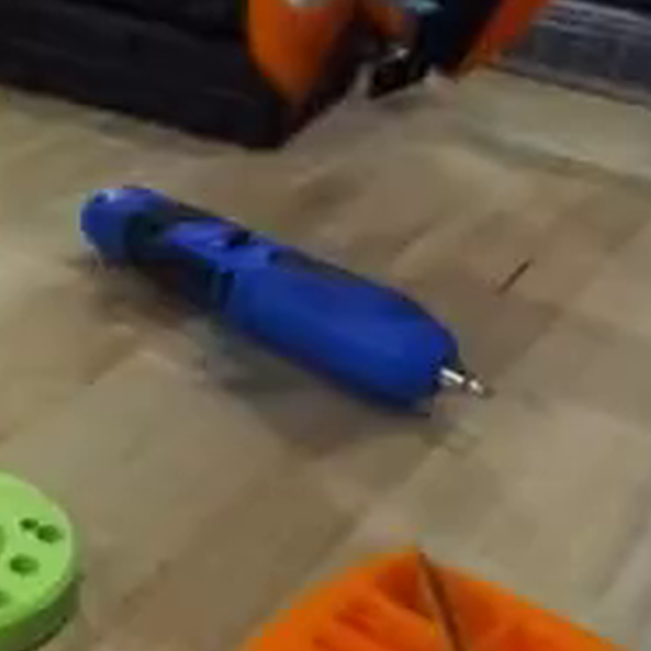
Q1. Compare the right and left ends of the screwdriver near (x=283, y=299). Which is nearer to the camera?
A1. the right end

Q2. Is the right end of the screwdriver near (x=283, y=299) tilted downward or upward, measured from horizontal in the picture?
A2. down

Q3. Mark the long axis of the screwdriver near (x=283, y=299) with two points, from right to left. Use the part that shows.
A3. (x=483, y=396) and (x=86, y=202)

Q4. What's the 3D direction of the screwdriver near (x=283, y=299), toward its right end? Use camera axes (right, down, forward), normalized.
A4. [0.77, 0.39, -0.50]

